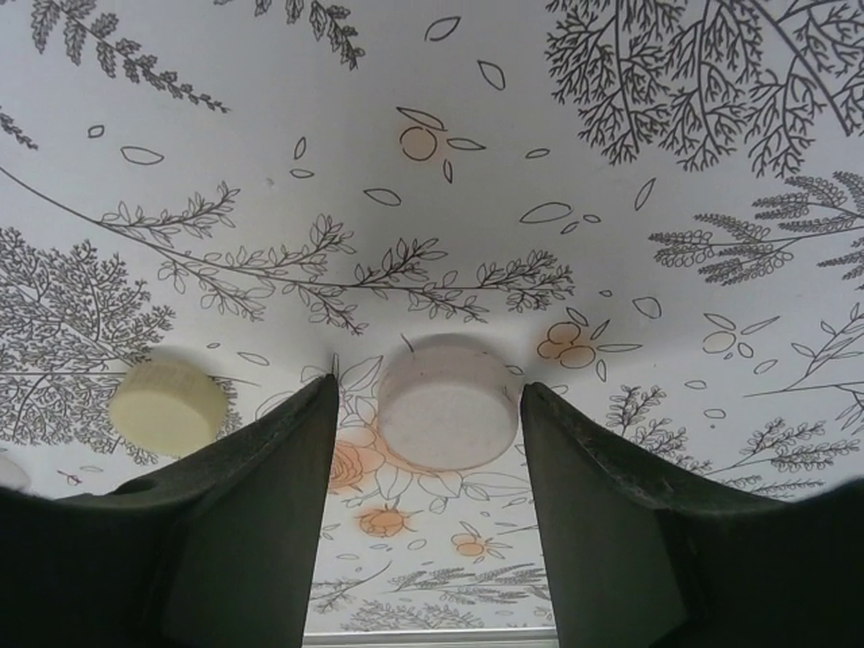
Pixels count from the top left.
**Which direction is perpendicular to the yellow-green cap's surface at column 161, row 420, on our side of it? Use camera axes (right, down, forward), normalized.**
x=-0.02, y=0.58, z=-0.81

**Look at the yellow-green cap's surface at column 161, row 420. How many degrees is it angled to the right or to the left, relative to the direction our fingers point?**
1 deg left

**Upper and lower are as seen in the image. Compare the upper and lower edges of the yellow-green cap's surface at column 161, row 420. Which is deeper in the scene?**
lower

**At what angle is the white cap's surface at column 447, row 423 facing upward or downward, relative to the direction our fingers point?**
15 deg up

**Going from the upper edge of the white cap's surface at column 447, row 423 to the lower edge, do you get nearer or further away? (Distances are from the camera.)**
further away

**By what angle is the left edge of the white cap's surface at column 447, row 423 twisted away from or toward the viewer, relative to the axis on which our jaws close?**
1 deg toward

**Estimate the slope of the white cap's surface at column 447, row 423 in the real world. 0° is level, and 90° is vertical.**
5 deg

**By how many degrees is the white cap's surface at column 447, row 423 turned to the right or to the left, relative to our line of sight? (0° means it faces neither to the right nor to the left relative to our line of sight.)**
3 deg right

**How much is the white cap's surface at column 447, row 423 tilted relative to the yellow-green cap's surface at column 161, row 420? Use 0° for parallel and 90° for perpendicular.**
2 deg

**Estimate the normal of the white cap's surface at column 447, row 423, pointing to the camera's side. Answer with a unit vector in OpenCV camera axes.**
x=0.01, y=0.58, z=-0.82

